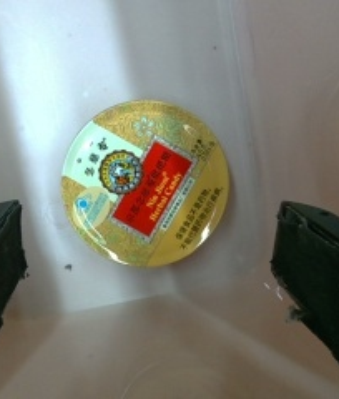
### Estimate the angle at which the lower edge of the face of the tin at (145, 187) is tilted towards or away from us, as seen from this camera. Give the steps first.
Normal (right, down, forward): x=0.15, y=0.12, z=-0.98
Result: away by 5 degrees

